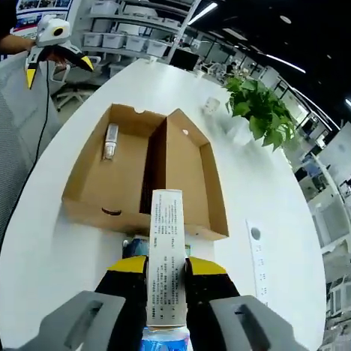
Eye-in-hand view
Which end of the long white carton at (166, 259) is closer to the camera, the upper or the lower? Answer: the lower end
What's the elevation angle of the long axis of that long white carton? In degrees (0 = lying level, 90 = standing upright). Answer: 2 degrees
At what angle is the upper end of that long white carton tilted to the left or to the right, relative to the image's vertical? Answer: 1 degree to the right
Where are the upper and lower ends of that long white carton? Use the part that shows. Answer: (167, 189) and (164, 326)
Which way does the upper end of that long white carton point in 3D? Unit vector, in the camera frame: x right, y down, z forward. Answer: [-0.02, -0.74, 0.67]
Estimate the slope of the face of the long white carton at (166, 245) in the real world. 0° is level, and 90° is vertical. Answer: 14 degrees
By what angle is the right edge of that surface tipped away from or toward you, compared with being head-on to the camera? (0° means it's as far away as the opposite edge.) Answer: 7 degrees away from me
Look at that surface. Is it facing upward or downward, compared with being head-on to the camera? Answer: upward
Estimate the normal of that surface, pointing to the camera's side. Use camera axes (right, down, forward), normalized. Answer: [0.15, -0.68, -0.71]
